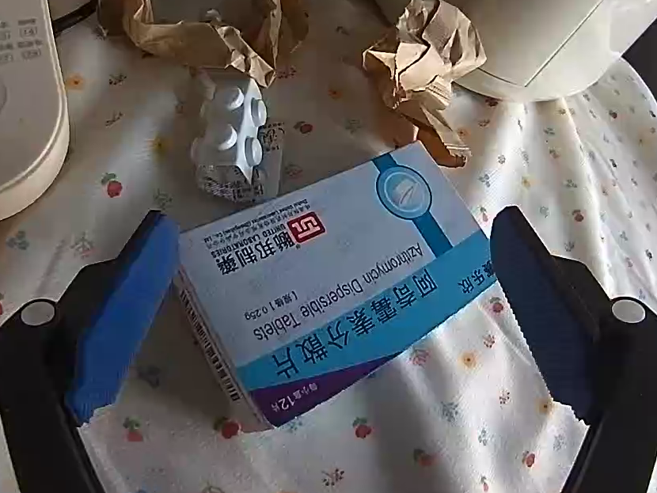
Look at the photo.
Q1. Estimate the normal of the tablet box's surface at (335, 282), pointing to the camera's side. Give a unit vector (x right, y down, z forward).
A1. [0.35, -0.31, -0.88]

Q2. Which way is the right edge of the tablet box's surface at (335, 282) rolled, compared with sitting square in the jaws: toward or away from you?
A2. Away.

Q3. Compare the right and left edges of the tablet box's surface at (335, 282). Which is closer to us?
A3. Left.

